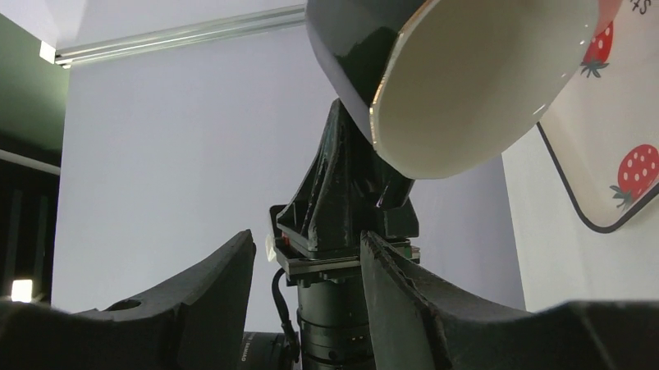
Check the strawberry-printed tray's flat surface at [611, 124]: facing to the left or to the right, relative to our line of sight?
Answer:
to the left
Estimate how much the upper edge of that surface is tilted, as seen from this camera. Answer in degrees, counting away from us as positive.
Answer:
-5
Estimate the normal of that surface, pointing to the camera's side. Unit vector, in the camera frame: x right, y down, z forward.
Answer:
[-0.99, 0.08, 0.10]
